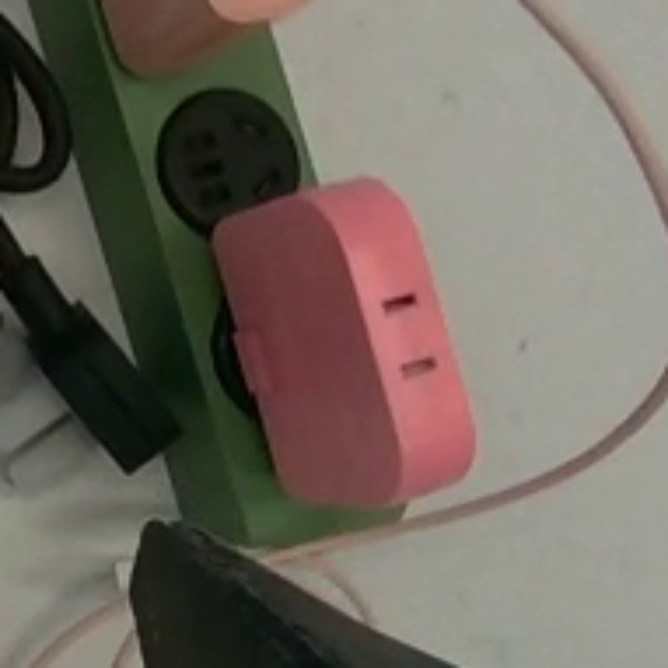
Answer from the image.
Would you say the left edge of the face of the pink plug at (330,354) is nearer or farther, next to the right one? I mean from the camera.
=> farther
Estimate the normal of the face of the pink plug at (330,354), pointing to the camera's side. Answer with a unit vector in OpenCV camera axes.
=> [-0.82, 0.23, -0.53]
